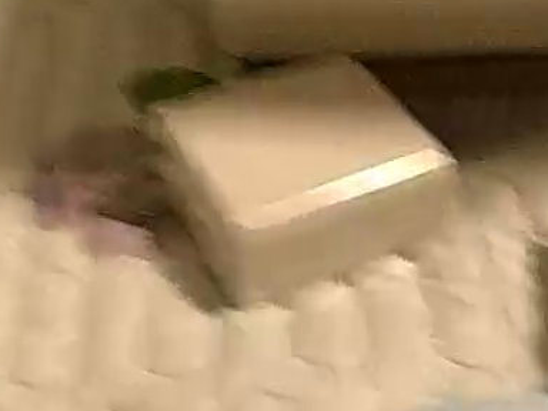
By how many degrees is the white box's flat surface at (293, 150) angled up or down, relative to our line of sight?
Up by 46°
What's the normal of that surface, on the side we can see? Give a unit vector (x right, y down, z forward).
(0.00, -0.68, -0.73)
